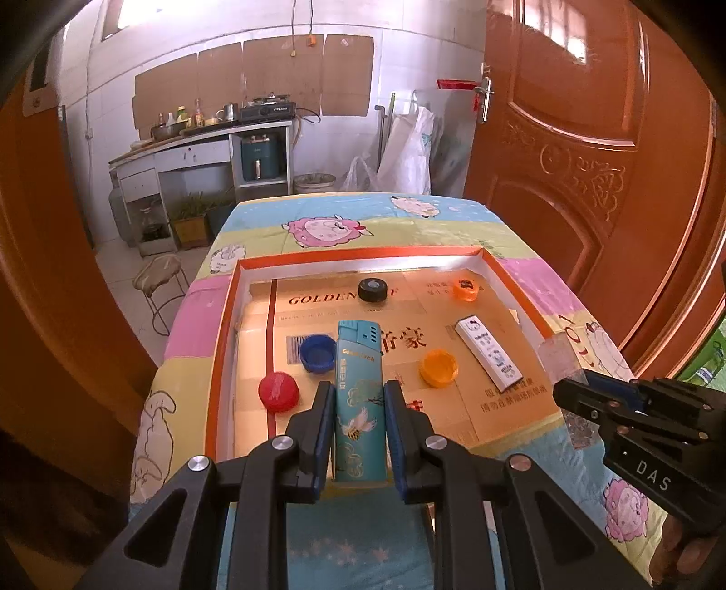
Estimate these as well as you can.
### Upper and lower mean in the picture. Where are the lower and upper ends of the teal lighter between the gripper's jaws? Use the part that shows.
(x=360, y=483) and (x=360, y=319)

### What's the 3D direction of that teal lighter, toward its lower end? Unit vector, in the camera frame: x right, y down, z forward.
(0.01, 0.72, -0.70)

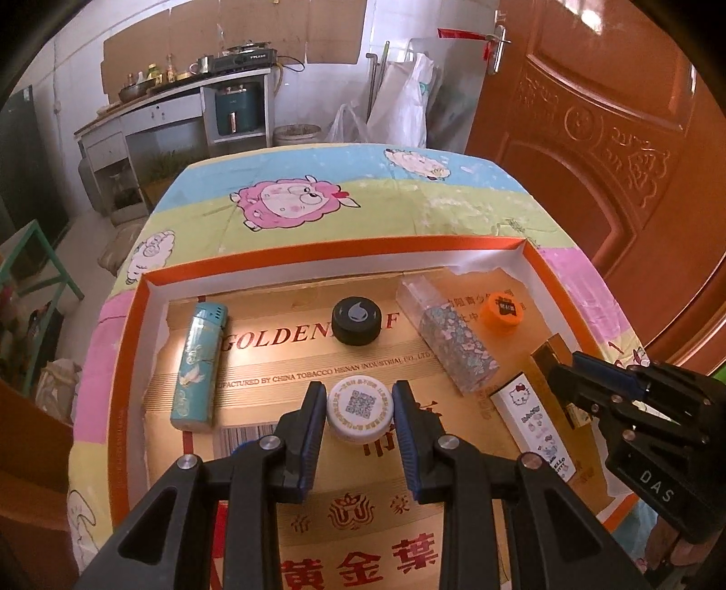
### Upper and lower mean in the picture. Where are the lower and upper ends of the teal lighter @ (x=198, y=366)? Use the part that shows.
(x=191, y=432) and (x=211, y=302)

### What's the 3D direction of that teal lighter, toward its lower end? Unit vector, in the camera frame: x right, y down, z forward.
(0.17, 0.72, -0.68)

